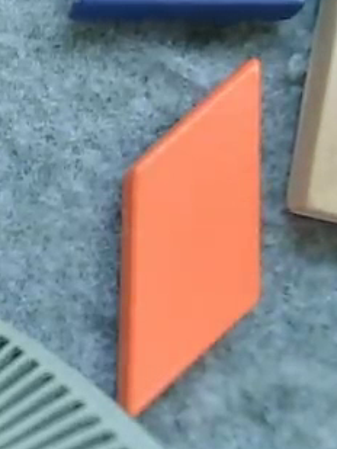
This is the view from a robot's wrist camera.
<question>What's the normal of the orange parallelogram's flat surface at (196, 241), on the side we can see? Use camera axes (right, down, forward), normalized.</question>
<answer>[0.33, -0.04, -0.94]</answer>
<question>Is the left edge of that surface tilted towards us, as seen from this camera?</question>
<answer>yes</answer>
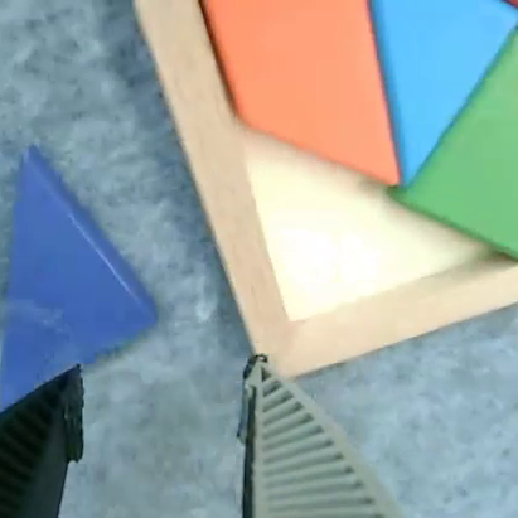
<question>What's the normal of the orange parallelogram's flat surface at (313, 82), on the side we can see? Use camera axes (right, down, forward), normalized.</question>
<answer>[0.24, 0.43, -0.87]</answer>
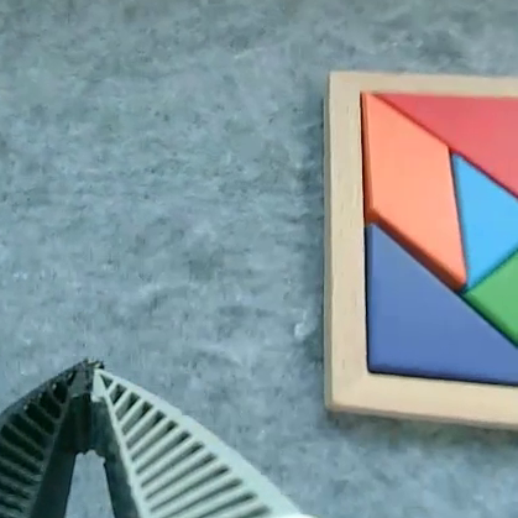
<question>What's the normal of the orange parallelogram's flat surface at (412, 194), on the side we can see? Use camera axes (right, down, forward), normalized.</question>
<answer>[0.12, -0.45, -0.88]</answer>
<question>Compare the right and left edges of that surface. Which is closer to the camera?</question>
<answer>left</answer>
